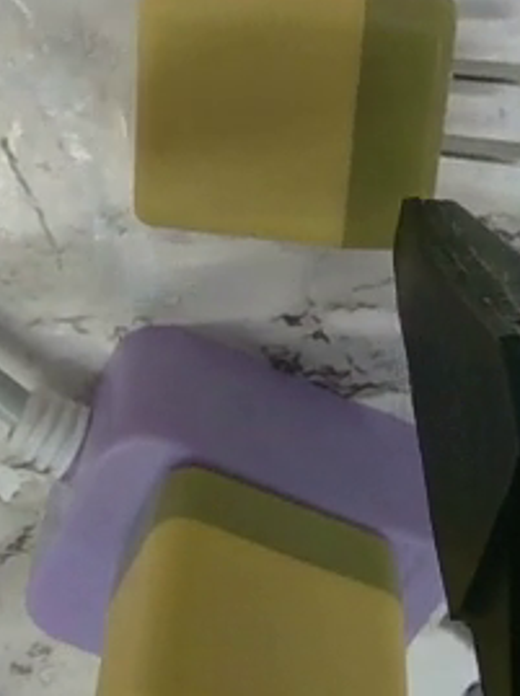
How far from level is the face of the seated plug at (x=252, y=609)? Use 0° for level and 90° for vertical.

85°

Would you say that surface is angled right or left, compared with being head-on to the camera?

right

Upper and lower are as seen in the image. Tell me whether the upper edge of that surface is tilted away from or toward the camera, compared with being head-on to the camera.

away

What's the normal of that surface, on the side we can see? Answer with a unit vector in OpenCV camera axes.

[0.35, -0.71, -0.61]

